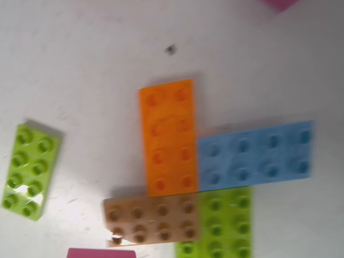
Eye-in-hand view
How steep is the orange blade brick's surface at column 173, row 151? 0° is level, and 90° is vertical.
7°
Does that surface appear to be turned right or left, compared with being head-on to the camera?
right
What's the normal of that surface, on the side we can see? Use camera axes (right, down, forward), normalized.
x=0.19, y=-0.02, z=-0.98
